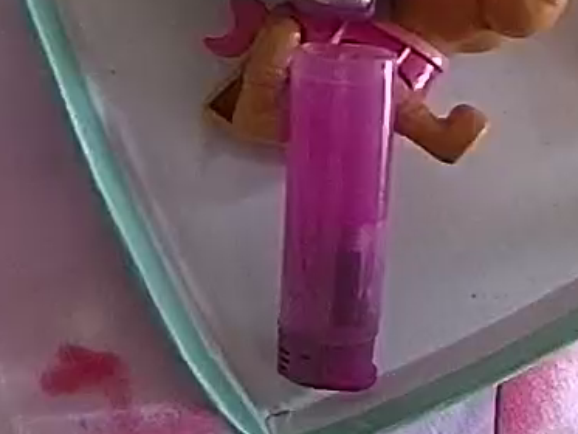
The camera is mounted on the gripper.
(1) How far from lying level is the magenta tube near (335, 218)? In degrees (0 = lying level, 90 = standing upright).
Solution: 23°
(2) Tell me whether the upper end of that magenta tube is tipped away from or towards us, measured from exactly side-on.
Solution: towards us
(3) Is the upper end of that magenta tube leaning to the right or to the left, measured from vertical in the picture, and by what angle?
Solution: 5° to the right
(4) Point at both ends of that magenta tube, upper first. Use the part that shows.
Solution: (348, 43) and (319, 390)
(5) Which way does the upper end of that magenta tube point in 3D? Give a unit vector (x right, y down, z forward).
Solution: x=0.06, y=-0.90, z=-0.44
